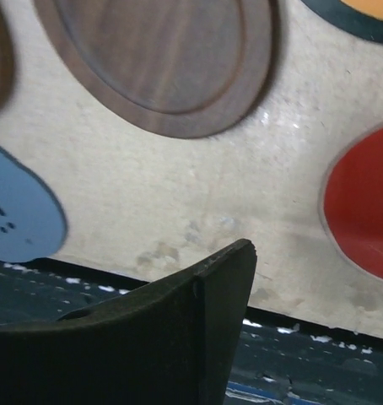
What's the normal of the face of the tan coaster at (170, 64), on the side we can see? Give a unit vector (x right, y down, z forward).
(-0.54, 0.43, -0.72)
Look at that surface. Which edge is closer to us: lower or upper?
Upper
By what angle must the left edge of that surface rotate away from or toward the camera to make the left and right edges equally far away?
Turn it 36 degrees toward the camera
